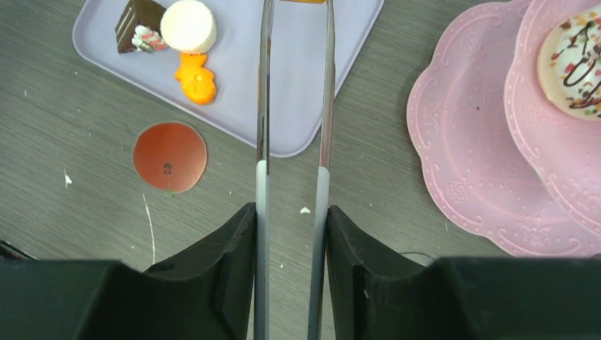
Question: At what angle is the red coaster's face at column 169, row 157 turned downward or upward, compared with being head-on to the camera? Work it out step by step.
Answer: Normal (right, down, forward): x=-0.10, y=-0.07, z=-0.99
Result: 7° upward

